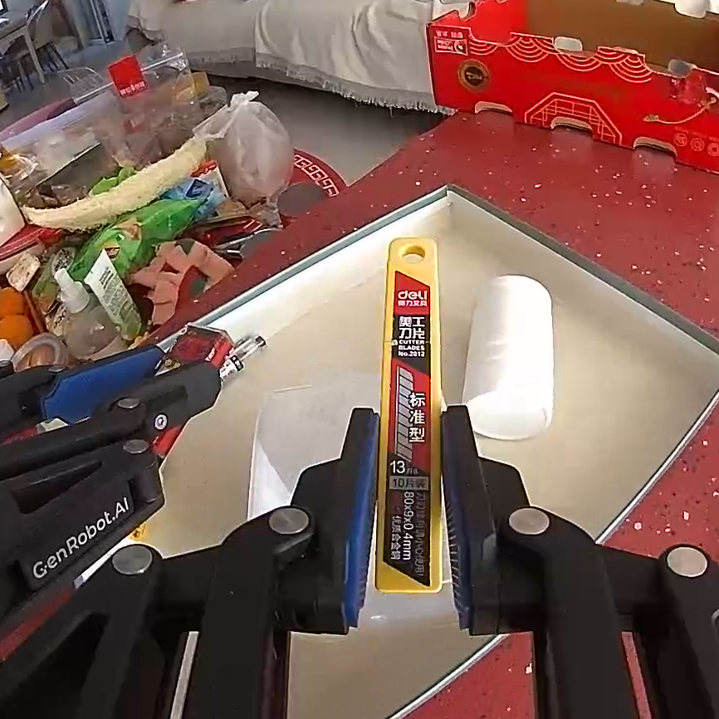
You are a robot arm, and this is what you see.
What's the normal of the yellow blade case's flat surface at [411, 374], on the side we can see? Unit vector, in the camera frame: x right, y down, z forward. (-0.09, -0.44, -0.89)
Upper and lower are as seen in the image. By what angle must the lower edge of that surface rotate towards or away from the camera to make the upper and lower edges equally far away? turn it 25° away from the camera
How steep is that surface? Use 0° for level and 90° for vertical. 11°
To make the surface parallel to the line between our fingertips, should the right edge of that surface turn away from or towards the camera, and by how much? turn it 1° away from the camera
